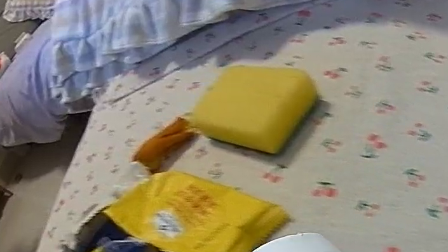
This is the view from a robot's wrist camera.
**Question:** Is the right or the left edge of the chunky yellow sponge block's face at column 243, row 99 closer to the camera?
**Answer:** Right.

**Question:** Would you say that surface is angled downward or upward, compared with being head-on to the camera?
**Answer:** Up.

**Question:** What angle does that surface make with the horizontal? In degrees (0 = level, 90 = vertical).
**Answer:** 3°.

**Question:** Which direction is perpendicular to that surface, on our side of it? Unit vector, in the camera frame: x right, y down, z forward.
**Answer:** [-0.57, -0.59, -0.58]

